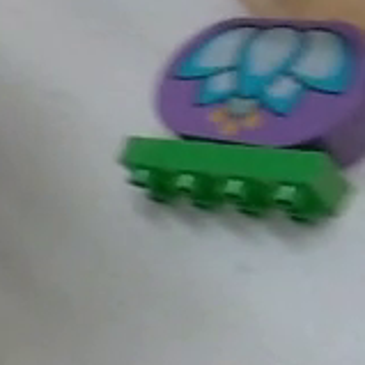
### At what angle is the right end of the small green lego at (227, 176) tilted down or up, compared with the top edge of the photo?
7 degrees down

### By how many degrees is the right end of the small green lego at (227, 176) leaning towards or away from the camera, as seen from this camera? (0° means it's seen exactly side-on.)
24 degrees towards

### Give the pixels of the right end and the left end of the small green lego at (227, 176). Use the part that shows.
(349, 191) and (118, 162)

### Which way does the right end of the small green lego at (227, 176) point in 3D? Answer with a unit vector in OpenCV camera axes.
x=0.87, y=0.21, z=-0.44

